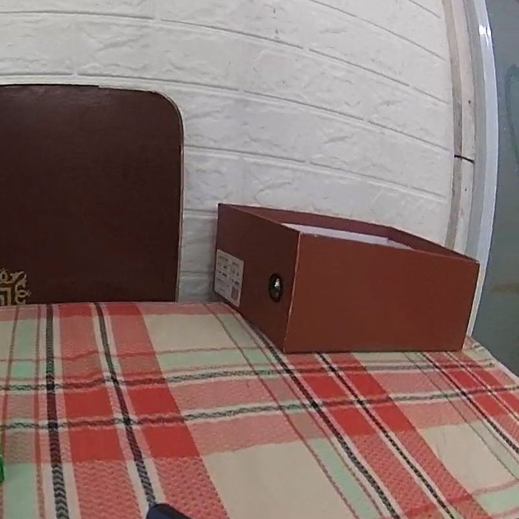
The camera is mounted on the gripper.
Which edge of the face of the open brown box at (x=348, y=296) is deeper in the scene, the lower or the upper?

Lower.

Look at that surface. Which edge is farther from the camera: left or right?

Right.

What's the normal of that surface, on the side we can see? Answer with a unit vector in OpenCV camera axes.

(0.45, 0.27, -0.85)

